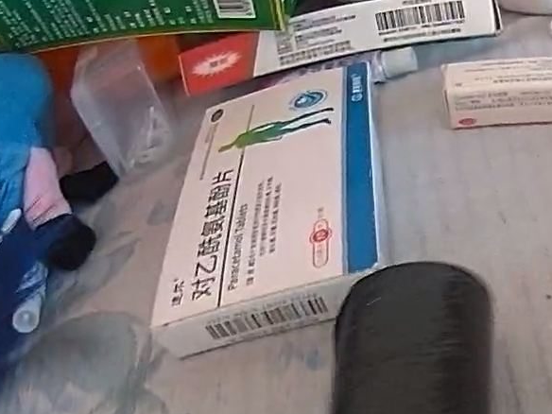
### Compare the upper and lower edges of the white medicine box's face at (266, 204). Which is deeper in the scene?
Upper

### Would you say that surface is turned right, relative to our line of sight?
No

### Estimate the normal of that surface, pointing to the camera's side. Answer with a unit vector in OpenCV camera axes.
x=-0.36, y=-0.70, z=-0.62

